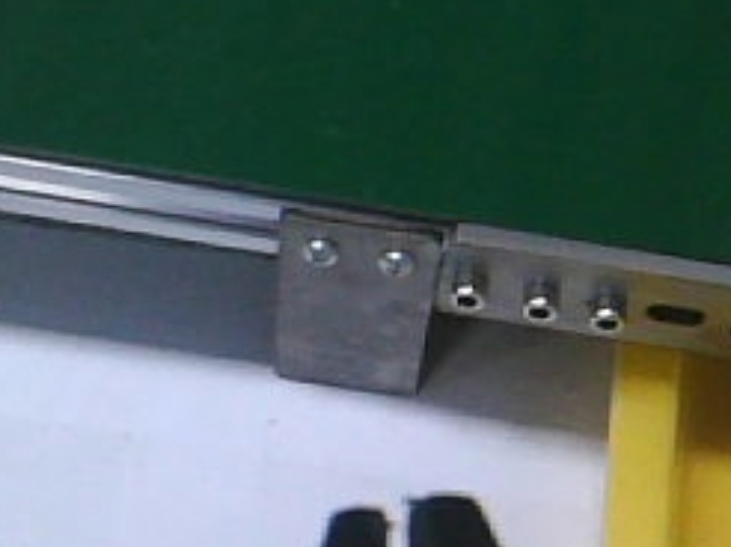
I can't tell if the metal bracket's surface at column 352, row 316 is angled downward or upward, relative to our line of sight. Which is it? down
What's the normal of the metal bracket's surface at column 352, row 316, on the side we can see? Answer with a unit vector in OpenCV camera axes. (-0.14, 0.85, -0.51)
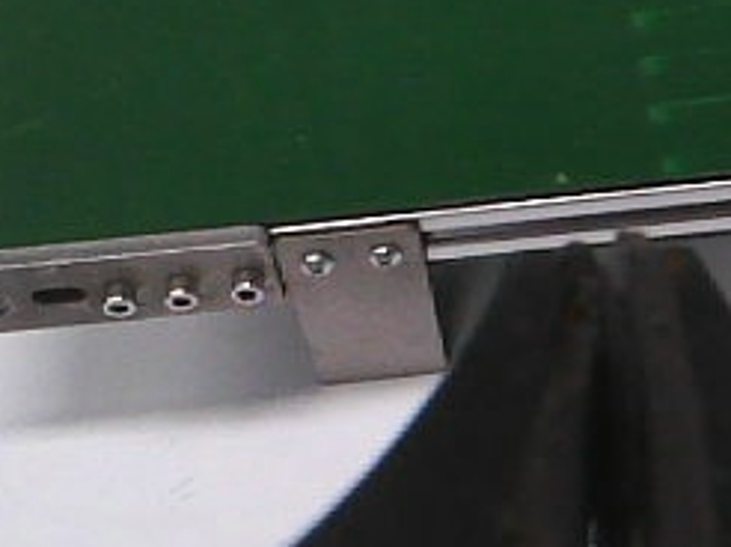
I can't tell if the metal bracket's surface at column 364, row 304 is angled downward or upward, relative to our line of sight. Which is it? down
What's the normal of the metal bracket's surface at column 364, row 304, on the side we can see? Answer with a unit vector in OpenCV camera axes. (0.01, 0.85, -0.53)
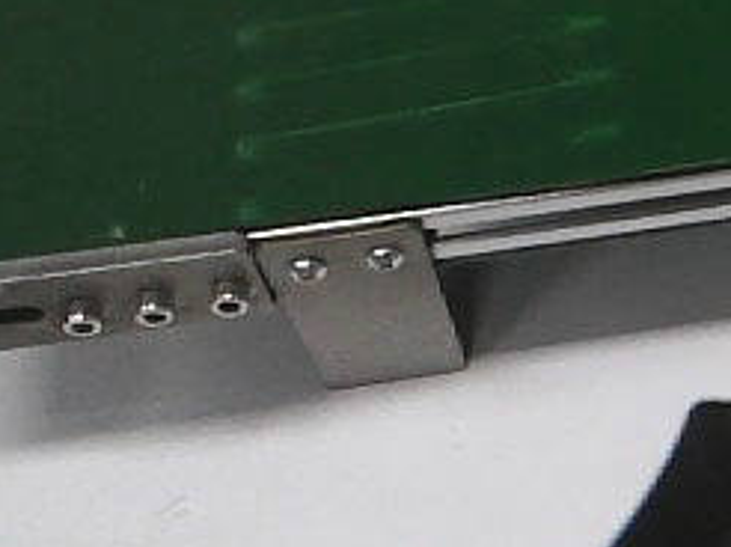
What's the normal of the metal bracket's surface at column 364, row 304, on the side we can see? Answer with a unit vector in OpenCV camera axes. (0.03, 0.86, -0.50)
